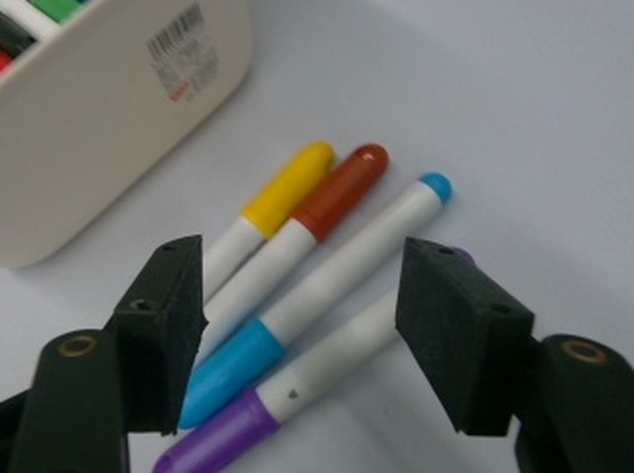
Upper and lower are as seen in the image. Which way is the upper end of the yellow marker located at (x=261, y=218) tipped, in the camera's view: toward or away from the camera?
Away from the camera.
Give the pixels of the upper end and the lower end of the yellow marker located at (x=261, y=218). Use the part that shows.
(x=328, y=145) and (x=194, y=290)
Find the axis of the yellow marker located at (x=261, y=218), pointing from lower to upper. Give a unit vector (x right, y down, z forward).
x=0.65, y=-0.73, z=0.21
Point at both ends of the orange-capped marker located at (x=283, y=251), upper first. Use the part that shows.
(x=382, y=148) and (x=185, y=353)
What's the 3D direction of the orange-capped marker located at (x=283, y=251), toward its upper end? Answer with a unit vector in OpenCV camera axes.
x=0.67, y=-0.71, z=0.23
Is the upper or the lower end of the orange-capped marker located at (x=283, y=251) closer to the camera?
The lower end.
